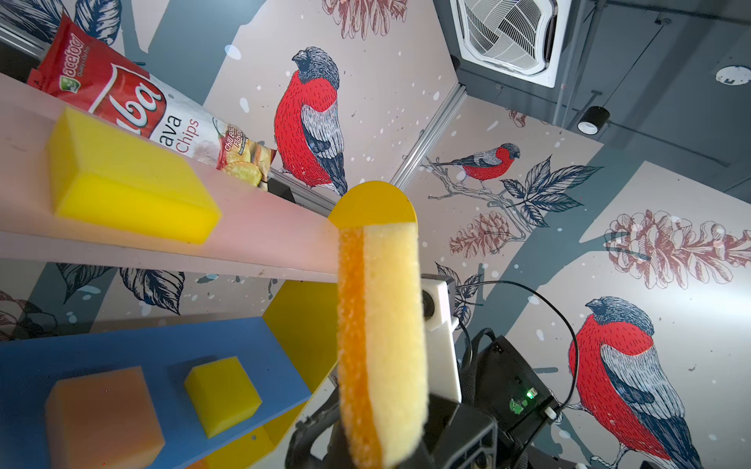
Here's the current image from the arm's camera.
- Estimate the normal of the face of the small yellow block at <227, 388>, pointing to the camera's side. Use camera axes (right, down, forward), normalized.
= (0.60, -0.79, -0.14)
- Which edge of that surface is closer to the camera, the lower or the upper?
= Lower.
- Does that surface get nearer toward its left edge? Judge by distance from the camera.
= Yes.
